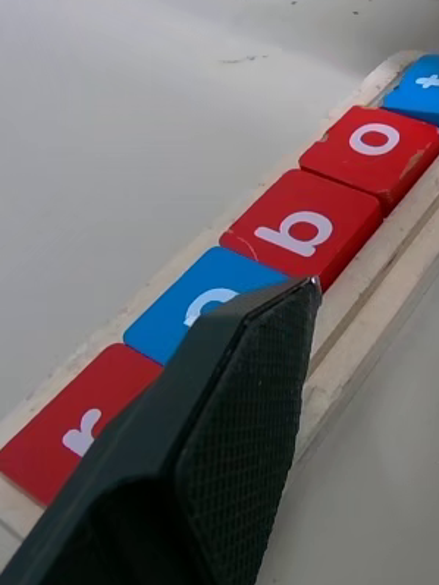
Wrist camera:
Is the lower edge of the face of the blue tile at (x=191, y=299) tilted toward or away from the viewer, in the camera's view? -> toward the viewer
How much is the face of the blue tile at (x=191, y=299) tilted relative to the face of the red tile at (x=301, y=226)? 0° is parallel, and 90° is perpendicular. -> 4 degrees
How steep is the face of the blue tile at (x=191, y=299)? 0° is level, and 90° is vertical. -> 0 degrees
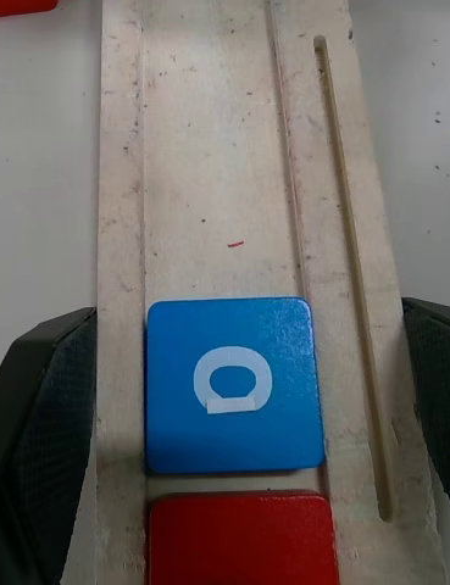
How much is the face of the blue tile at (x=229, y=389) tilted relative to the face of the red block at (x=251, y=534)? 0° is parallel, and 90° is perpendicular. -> 8 degrees
